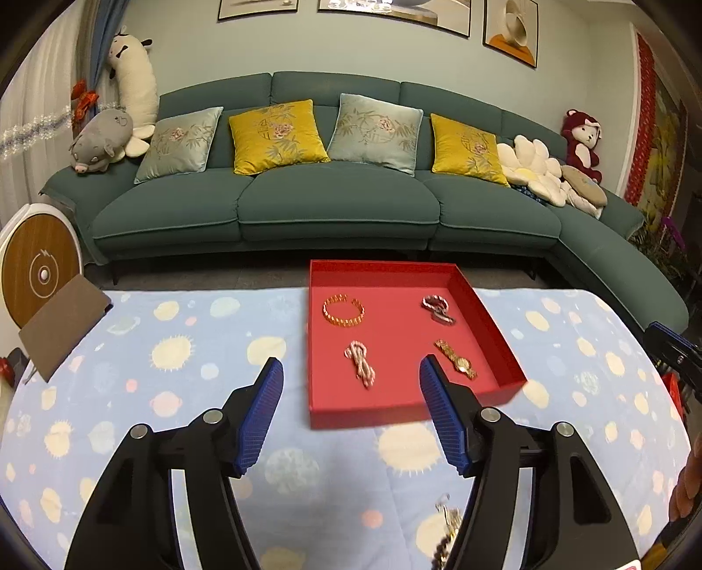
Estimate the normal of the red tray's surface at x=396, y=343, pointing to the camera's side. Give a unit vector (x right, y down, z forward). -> (0.08, -0.79, -0.60)
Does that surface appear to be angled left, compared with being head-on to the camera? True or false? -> false
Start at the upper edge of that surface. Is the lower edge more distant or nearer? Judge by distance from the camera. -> nearer
